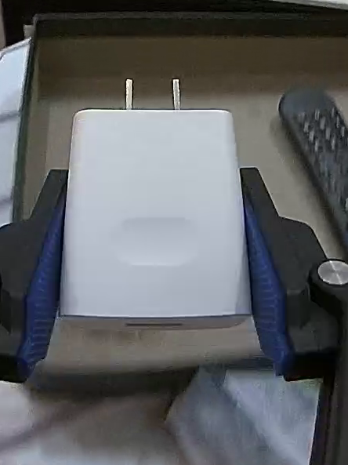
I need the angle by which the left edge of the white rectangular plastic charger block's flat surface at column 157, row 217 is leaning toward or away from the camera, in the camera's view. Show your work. Normal (right, down, forward): (0.06, -0.38, -0.92)
Result: Toward the camera by 2°
